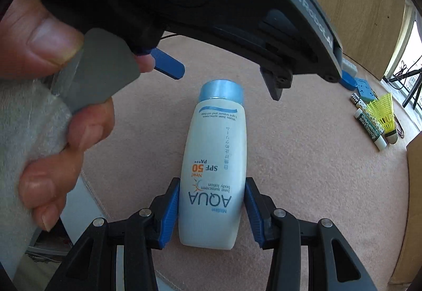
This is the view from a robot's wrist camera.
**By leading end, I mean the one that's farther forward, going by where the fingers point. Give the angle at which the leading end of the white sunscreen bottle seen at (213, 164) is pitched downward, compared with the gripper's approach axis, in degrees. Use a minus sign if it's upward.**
-48

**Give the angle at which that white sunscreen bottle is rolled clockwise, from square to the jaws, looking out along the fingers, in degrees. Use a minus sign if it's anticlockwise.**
8

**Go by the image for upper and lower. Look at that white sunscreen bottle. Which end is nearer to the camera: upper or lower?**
lower

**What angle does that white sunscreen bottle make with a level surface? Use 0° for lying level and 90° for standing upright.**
4 degrees

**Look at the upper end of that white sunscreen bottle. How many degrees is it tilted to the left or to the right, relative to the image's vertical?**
6 degrees right

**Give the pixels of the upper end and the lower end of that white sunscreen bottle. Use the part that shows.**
(221, 79) and (204, 248)

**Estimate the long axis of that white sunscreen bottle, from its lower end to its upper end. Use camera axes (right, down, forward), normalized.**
(0.10, -0.90, 0.43)

